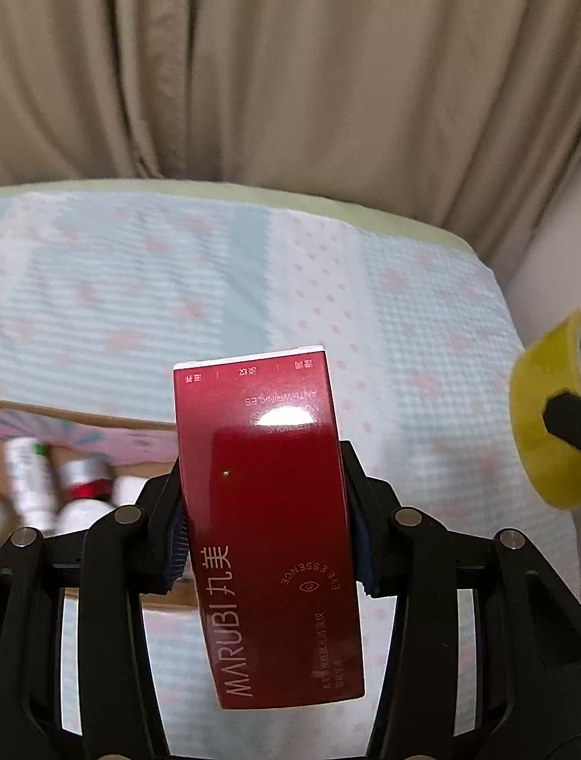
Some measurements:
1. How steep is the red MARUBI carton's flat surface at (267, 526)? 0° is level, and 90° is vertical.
15°.
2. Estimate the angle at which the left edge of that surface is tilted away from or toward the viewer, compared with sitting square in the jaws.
2° away.
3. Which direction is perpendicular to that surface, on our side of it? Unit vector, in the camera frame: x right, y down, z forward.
x=0.04, y=-0.31, z=-0.95
